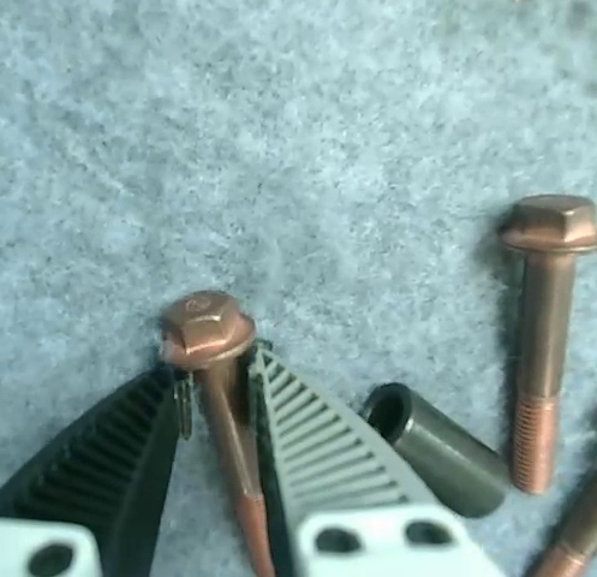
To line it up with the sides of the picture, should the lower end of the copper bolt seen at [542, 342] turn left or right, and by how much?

turn it right by 4°

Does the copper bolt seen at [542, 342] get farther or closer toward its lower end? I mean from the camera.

farther

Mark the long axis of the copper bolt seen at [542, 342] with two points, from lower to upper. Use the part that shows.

[530, 493] and [553, 195]

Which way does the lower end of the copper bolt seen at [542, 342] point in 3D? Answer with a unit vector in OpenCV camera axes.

(0.08, 0.93, 0.36)

